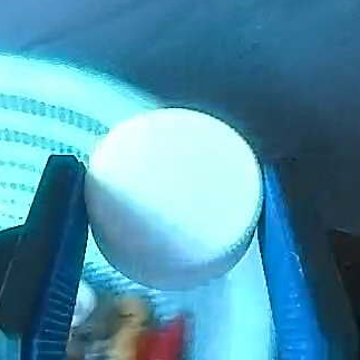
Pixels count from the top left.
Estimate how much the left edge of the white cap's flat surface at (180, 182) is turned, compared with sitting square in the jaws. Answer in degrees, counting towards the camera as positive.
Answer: 1
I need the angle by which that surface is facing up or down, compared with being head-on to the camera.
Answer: up by 24 deg
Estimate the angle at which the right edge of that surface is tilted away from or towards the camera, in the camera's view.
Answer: away from the camera by 2 deg
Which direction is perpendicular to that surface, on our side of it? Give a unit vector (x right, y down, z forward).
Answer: x=0.02, y=-0.40, z=-0.91
